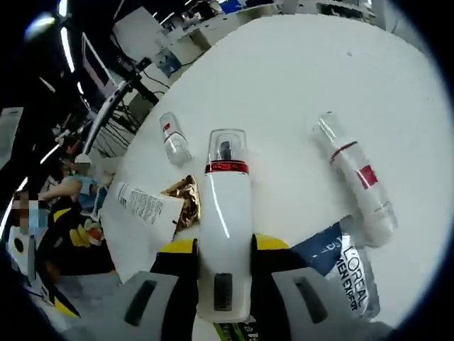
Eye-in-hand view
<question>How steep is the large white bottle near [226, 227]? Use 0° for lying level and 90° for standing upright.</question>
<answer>5°</answer>
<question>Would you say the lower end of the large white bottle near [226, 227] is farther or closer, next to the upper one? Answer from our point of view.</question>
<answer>closer</answer>
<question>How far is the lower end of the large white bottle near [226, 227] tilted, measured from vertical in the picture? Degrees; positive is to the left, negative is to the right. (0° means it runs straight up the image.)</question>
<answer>1</answer>
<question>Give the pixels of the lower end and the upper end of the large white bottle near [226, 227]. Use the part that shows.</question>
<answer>[223, 322] and [228, 129]</answer>
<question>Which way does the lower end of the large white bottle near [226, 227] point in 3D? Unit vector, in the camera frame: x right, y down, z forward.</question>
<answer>[-0.02, 0.85, -0.53]</answer>
